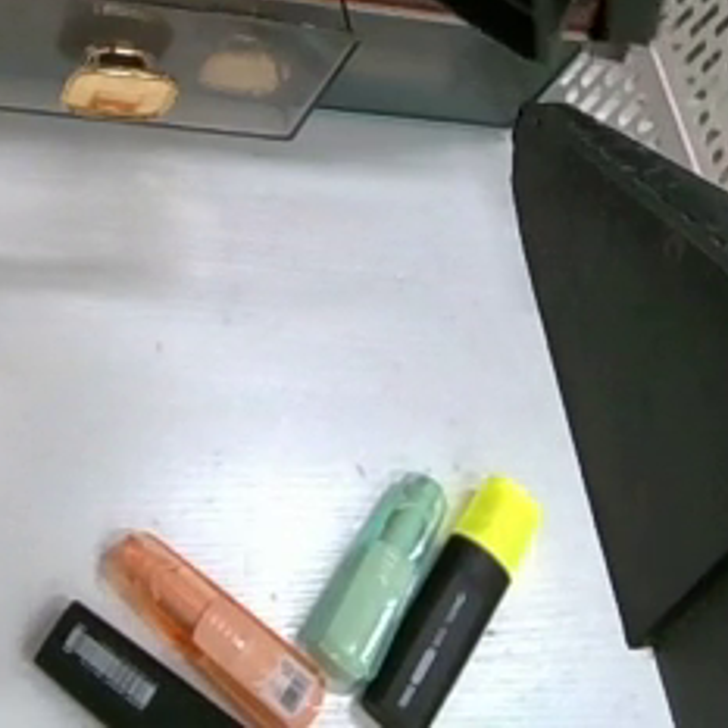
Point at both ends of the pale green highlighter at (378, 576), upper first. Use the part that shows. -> (429, 478) and (324, 679)
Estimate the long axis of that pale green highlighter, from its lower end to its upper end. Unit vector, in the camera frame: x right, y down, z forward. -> x=0.44, y=-0.69, z=0.58
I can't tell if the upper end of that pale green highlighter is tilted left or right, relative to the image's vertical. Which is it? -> Right.
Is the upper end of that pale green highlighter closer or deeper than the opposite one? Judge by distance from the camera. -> Deeper.
